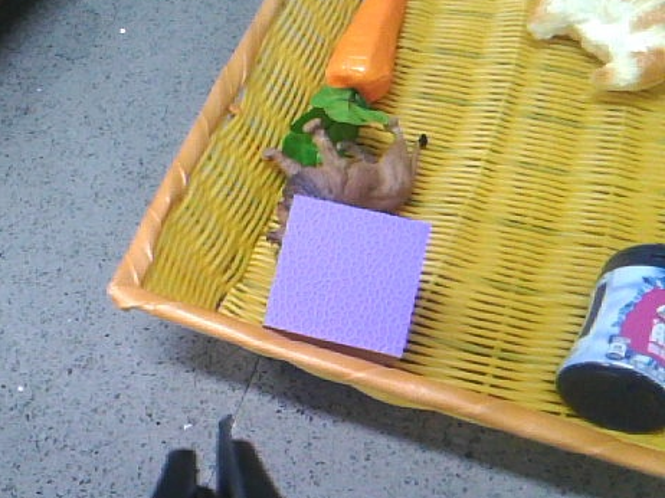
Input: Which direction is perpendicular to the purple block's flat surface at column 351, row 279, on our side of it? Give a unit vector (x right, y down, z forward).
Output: (0.12, -0.24, -0.96)
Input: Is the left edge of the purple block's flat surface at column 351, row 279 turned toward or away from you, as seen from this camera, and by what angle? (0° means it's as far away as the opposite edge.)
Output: 9 degrees toward
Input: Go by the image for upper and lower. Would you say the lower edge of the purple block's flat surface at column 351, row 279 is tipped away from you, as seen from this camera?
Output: No
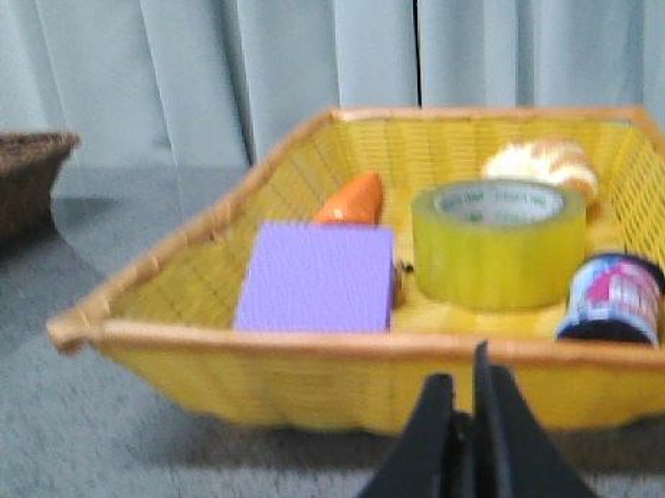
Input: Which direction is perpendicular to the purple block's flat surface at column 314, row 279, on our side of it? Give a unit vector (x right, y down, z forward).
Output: (-0.03, -0.69, -0.72)
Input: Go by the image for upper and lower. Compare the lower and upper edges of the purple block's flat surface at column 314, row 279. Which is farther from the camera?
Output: Upper
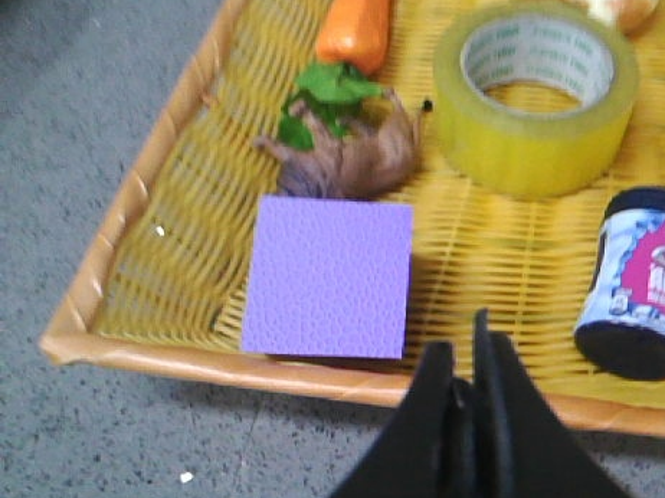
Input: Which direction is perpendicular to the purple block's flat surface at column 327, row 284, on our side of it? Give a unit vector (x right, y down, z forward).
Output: (-0.06, -0.18, -0.98)
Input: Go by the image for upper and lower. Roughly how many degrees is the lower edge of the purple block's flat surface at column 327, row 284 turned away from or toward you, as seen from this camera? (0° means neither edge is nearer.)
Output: 8 degrees toward
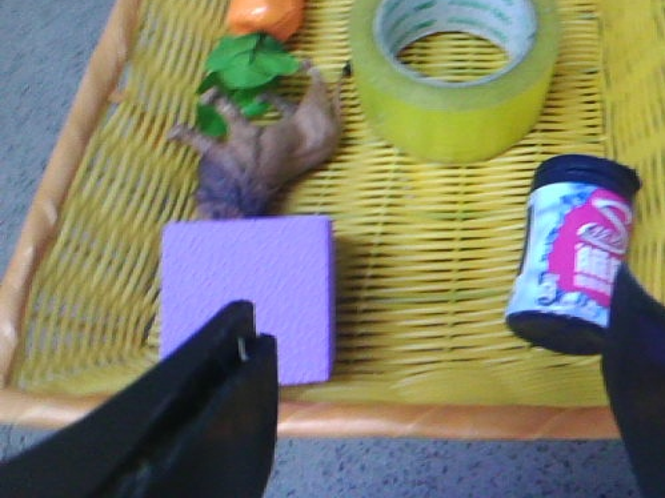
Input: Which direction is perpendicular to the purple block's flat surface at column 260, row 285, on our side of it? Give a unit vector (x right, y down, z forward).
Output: (-0.04, -0.02, -1.00)
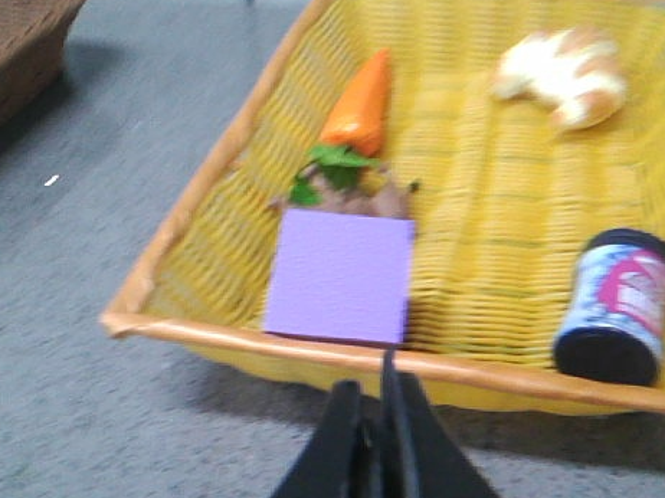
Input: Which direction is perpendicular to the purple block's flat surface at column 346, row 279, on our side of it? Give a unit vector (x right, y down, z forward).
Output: (0.00, -0.43, -0.90)
